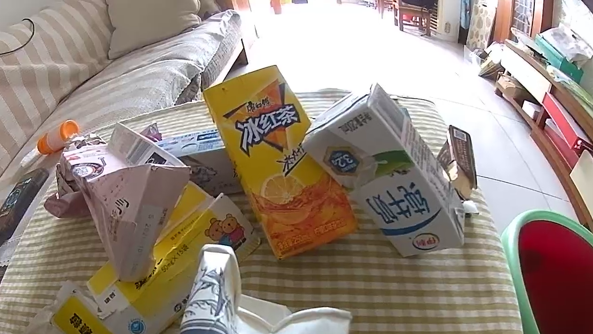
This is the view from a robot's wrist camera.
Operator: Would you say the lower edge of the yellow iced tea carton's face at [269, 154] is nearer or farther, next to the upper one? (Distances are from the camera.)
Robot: Nearer.
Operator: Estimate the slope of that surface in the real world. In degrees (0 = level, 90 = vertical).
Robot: 35 degrees.
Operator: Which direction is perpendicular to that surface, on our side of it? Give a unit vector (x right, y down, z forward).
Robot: x=0.04, y=-0.26, z=-0.96
